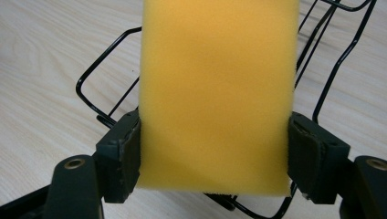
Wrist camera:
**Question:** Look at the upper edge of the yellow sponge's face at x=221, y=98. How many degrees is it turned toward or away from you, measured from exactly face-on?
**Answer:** 1 degree toward

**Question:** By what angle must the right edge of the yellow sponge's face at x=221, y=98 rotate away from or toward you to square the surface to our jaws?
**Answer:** Turn it 3 degrees away from me

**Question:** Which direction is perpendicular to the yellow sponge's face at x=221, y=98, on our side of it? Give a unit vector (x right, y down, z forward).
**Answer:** x=-0.04, y=0.07, z=-1.00

